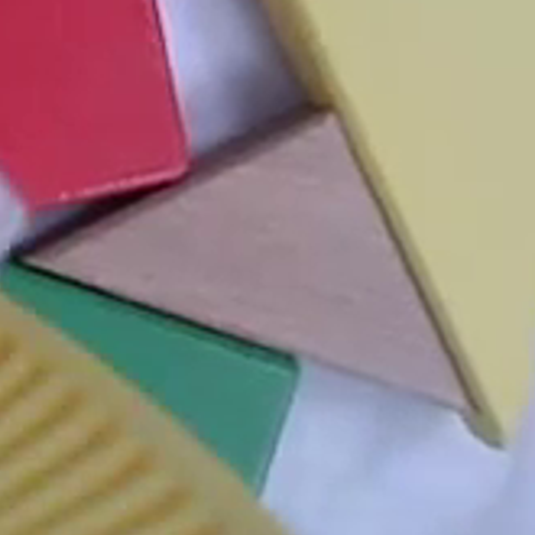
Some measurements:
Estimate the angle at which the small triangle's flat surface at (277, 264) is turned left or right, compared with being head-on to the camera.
right by 20°
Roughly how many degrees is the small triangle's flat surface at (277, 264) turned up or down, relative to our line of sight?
down by 11°
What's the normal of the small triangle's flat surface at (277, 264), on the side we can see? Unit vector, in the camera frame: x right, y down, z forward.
[0.33, 0.17, -0.93]
